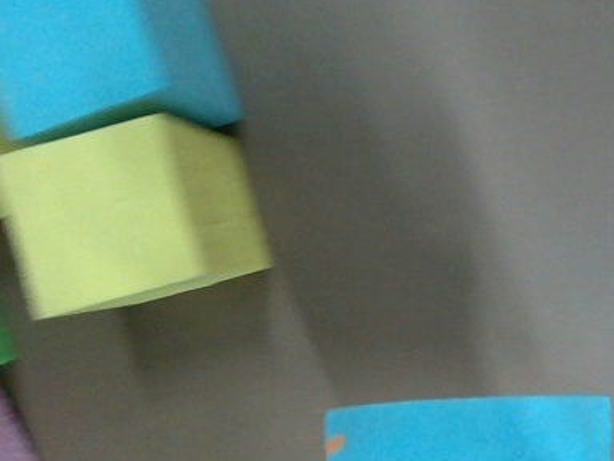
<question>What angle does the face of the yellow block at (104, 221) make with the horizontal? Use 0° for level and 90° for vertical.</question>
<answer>1°</answer>
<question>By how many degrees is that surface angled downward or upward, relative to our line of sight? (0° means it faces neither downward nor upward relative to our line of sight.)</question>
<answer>3° up</answer>
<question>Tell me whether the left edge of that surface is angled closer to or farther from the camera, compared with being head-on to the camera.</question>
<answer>farther</answer>
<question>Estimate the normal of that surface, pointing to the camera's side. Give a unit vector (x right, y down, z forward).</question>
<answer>x=-0.33, y=-0.04, z=-0.94</answer>
